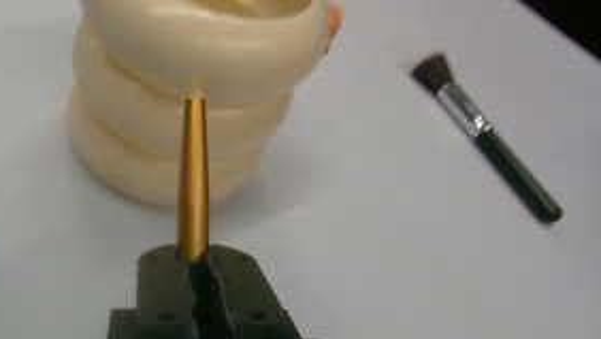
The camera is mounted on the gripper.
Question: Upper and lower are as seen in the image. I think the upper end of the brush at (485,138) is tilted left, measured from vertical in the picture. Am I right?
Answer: yes

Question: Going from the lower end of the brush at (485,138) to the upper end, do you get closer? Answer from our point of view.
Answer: no

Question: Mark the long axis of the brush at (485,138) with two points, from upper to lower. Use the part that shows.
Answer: (422,61) and (554,221)

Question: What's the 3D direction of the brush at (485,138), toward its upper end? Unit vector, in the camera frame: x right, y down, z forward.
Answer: (-0.43, -0.77, 0.47)

